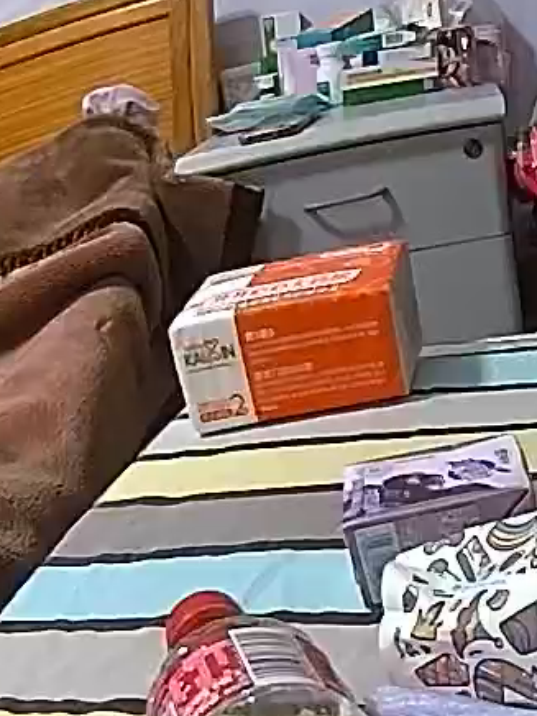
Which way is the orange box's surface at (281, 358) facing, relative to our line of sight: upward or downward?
Down
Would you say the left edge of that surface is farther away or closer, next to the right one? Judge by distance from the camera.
Farther away
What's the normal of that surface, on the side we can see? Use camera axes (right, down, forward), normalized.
x=-0.23, y=0.35, z=-0.91
